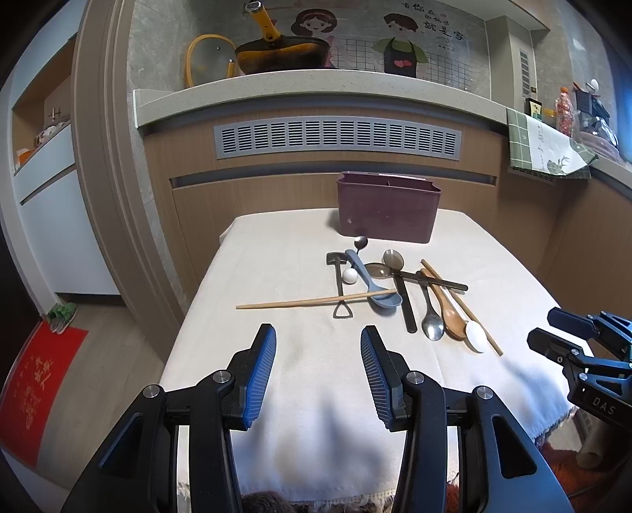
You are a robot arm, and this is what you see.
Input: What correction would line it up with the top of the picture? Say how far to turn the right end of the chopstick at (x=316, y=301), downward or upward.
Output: turn it down by 6°
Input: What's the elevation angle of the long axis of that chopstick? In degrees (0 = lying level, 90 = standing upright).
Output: 4°
